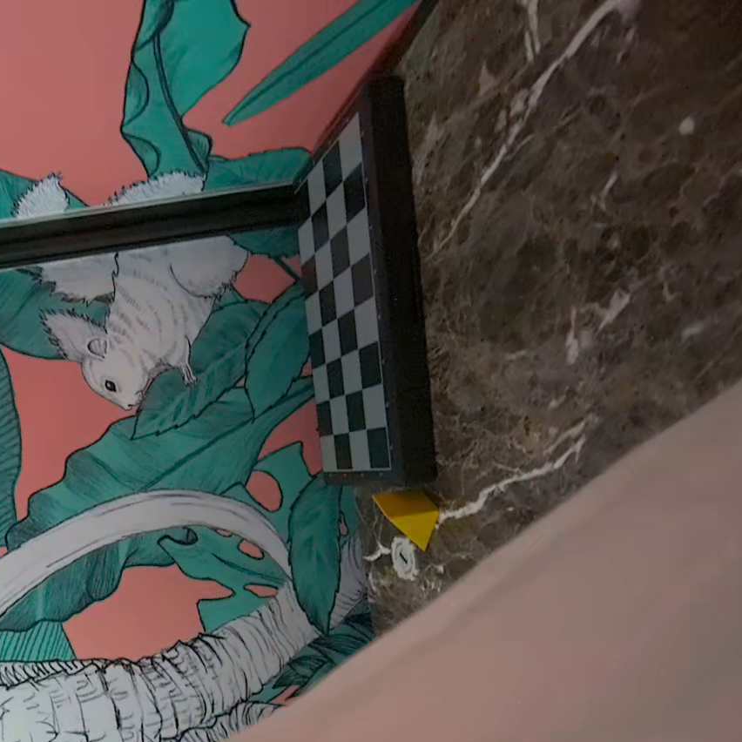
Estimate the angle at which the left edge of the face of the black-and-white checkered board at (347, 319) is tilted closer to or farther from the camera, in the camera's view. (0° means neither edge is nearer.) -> farther by 63°
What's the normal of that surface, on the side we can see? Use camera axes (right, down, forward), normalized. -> [-0.87, 0.09, -0.48]
